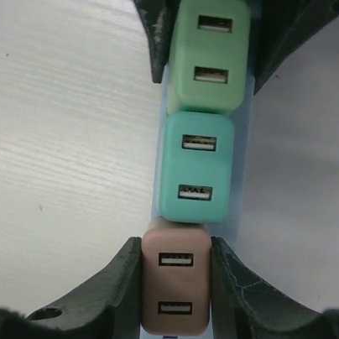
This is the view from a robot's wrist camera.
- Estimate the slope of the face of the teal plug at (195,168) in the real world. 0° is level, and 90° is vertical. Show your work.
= Normal (right, down, forward): [0.05, -0.05, -1.00]
Up: [-0.07, 0.11, -0.99]
Result: 11°.
